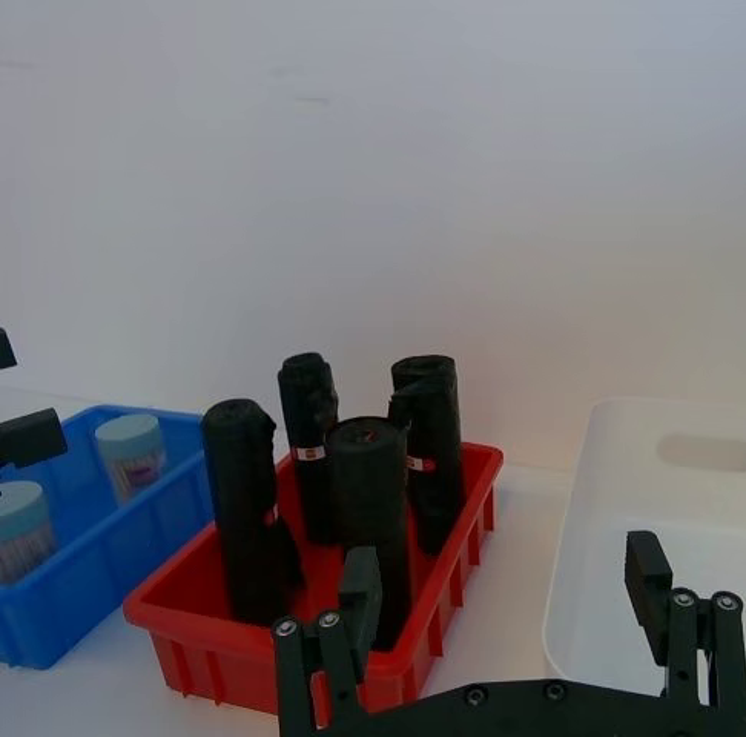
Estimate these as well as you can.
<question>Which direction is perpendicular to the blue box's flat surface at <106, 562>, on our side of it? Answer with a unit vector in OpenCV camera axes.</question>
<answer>(0.91, 0.15, -0.39)</answer>
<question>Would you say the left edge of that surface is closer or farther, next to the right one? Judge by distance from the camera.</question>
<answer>closer</answer>
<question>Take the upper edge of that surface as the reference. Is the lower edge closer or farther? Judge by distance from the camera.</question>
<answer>farther</answer>
